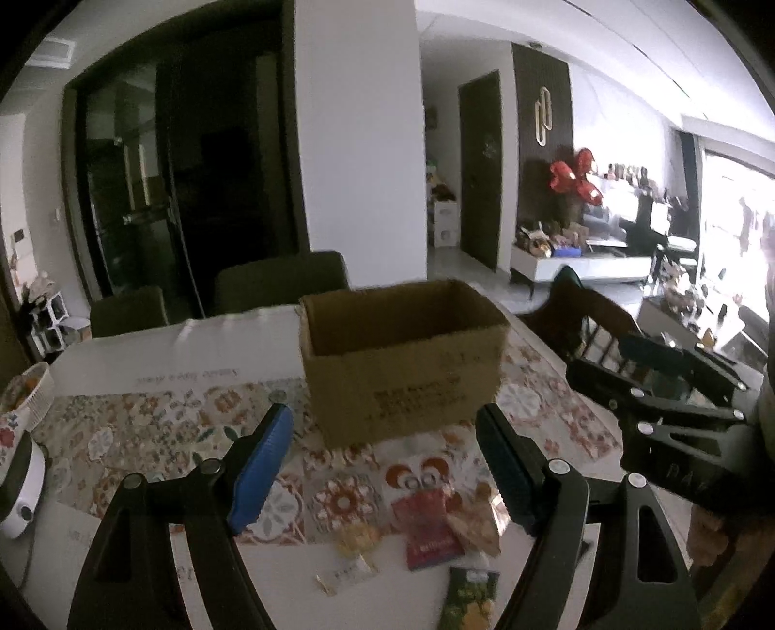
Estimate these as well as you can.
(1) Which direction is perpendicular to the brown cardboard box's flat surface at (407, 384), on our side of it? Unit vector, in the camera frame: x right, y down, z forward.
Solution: [0.23, 0.48, -0.85]
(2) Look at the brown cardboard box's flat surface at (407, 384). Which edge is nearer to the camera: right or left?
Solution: left
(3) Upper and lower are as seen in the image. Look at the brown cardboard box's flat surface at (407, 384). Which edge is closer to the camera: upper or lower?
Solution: upper
